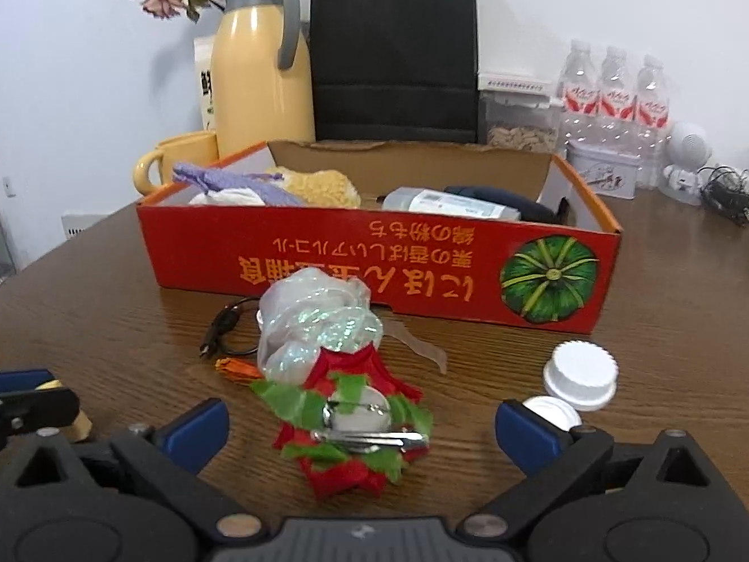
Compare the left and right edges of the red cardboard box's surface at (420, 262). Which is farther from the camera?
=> the left edge
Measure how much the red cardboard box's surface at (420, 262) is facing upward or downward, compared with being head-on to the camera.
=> downward by 29°
